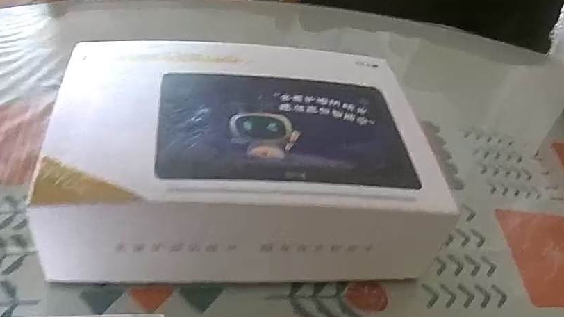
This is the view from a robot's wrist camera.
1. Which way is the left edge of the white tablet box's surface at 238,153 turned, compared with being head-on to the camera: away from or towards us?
Towards
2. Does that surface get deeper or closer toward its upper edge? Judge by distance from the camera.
Deeper
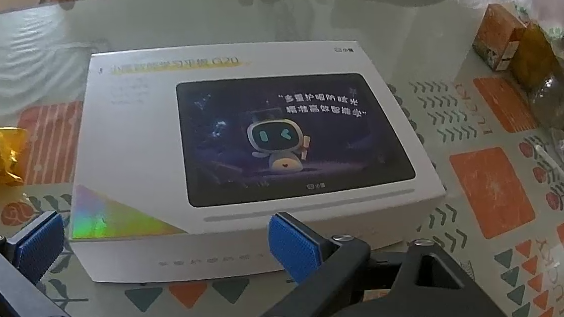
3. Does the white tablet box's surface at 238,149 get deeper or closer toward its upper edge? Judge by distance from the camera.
Deeper
